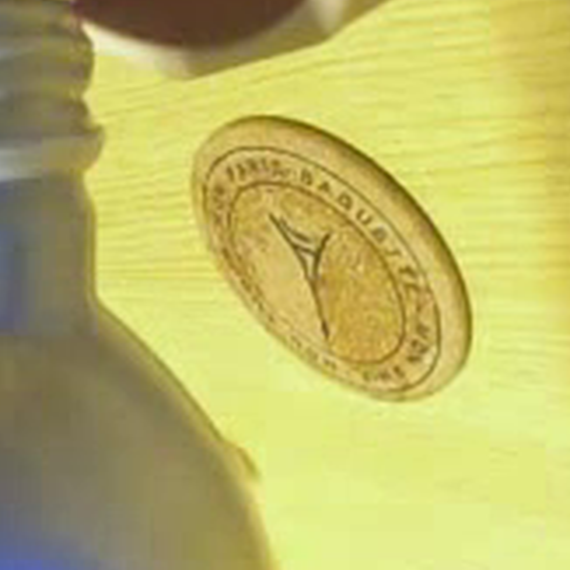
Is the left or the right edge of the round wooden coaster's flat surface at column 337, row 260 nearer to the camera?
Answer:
The right edge.
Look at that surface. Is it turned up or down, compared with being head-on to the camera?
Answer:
Down.
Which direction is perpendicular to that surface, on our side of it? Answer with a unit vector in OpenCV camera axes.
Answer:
x=-0.66, y=0.54, z=-0.52
